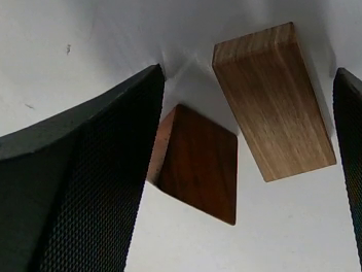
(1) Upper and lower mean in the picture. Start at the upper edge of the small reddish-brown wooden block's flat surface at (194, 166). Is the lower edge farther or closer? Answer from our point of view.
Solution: Closer
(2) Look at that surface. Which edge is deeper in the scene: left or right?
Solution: Right
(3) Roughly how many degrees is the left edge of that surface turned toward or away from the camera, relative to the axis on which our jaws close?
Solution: 39 degrees toward
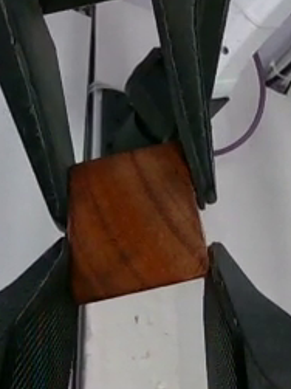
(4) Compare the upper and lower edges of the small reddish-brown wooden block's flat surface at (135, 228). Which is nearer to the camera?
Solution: Lower
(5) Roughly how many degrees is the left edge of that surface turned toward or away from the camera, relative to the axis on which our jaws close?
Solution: 8 degrees away
